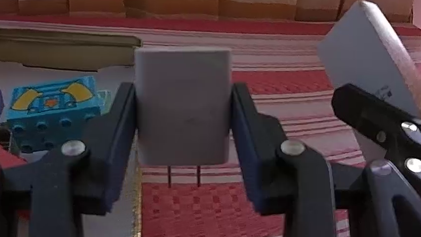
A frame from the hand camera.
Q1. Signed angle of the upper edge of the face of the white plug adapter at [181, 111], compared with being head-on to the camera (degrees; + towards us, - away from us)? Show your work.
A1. Normal (right, down, forward): x=0.09, y=0.29, z=-0.95
Result: 15

